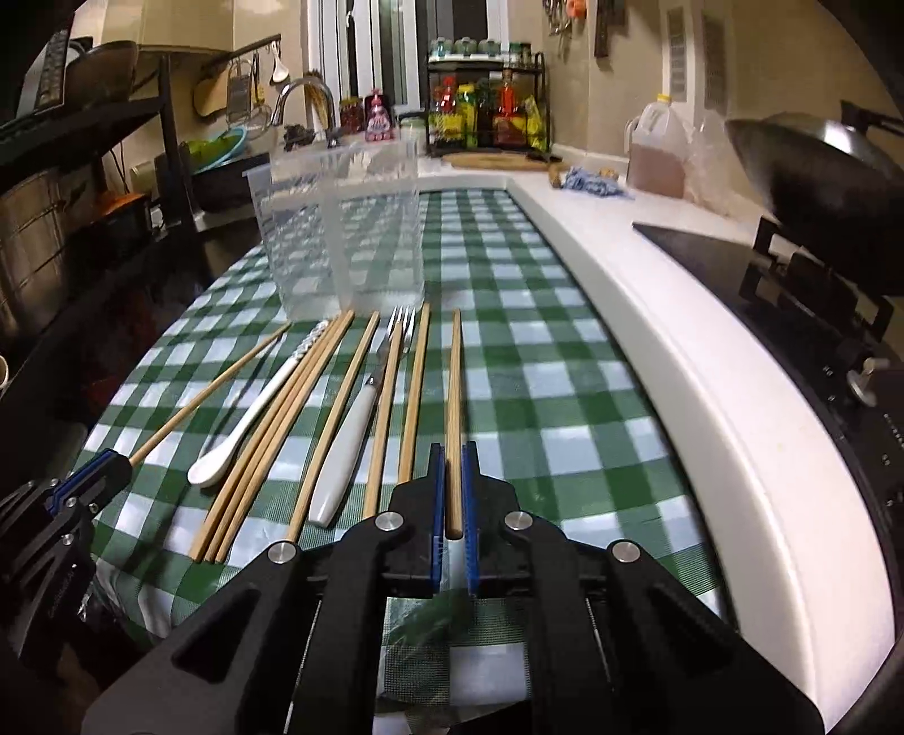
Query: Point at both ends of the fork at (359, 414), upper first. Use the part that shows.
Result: (407, 304) and (316, 525)
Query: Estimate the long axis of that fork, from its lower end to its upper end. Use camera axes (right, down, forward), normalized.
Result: [0.10, -0.60, 0.80]
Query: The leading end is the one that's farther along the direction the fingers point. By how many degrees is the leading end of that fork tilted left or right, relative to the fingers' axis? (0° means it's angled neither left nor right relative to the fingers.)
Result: 6° right
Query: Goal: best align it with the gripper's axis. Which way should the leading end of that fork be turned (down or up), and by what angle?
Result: turn it 23° down
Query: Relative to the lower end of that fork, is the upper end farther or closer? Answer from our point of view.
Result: farther
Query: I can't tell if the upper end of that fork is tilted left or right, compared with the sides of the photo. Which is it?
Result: right
